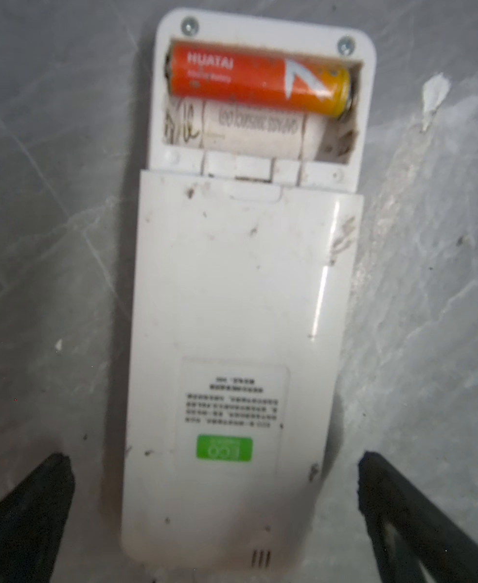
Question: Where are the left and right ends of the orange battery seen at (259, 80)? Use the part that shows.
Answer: (167, 66) and (353, 95)

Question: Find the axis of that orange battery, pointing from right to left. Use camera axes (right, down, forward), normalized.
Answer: (-0.98, -0.09, -0.16)

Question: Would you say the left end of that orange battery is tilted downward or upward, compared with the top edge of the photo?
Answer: Up.

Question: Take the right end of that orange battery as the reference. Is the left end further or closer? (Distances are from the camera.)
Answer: Closer.

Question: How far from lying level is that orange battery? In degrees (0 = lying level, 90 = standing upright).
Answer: 4 degrees.

